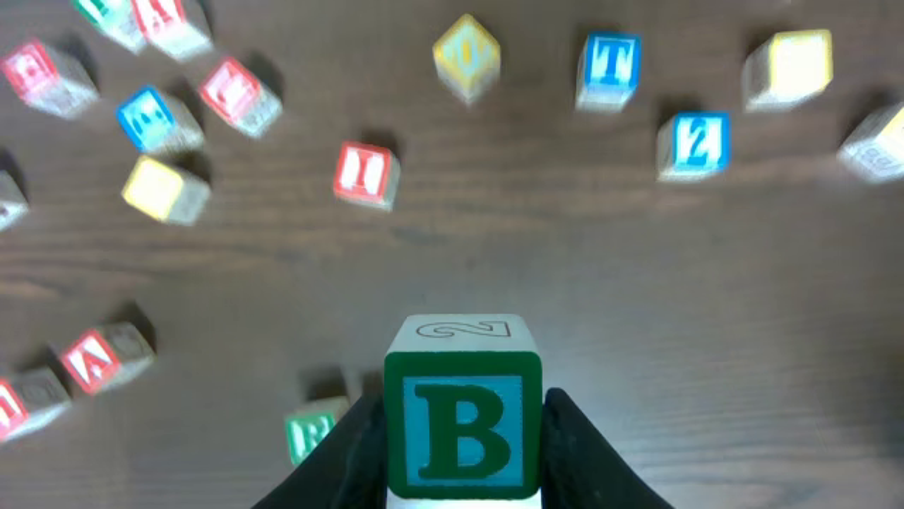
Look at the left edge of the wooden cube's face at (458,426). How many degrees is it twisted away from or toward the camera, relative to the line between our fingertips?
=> 5° away
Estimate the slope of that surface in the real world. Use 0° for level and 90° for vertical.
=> 4°
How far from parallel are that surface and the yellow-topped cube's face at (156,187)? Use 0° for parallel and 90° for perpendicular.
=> 4°
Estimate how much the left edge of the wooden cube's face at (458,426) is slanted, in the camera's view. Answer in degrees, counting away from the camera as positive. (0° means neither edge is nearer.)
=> 5
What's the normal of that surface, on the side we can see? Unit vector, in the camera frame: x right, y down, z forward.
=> x=-0.09, y=0.05, z=-1.00
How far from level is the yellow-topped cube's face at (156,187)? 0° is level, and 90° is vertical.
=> 1°
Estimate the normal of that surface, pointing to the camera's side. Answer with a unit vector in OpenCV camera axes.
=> x=-0.07, y=-0.02, z=-1.00
